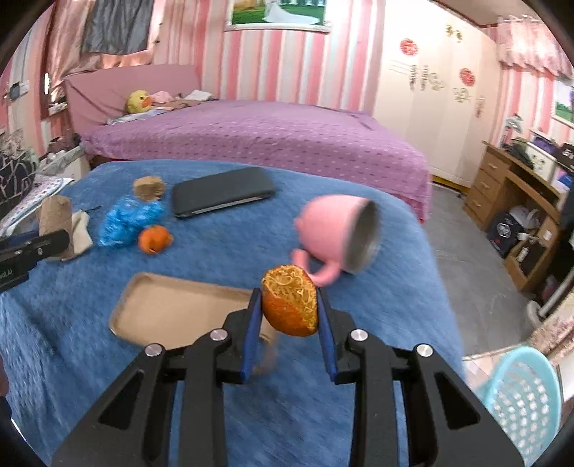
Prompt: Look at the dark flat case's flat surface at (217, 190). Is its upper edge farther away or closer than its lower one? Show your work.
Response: Normal (right, down, forward): x=0.11, y=-0.65, z=-0.75
Result: Farther away

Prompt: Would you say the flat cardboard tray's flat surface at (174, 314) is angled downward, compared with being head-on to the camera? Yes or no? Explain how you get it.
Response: Normal (right, down, forward): x=0.09, y=-0.78, z=-0.61
Result: No

